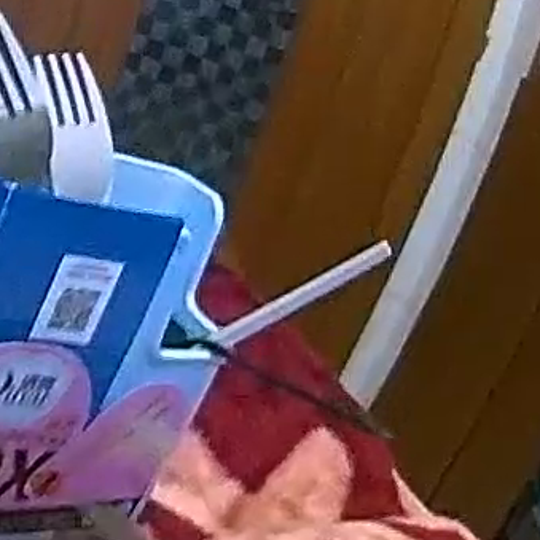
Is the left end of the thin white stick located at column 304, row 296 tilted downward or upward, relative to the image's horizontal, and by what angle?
Down by 28°
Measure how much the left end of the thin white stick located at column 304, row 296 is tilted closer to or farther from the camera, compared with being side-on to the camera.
Closer by 5°
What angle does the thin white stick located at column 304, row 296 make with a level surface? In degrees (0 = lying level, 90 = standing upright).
48°
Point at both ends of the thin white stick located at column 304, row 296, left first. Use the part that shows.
column 216, row 342 and column 391, row 247
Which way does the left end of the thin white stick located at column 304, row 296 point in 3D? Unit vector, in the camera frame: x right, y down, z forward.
(-0.89, 0.45, -0.07)
